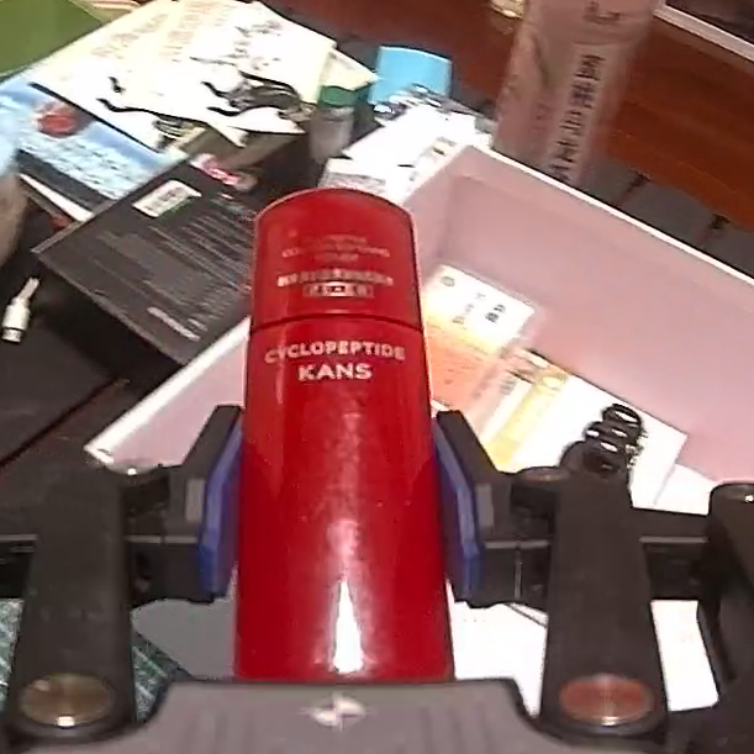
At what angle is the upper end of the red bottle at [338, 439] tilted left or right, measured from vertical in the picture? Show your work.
Ends: upper [322, 190]; lower [354, 687]
Result: Left by 4 deg
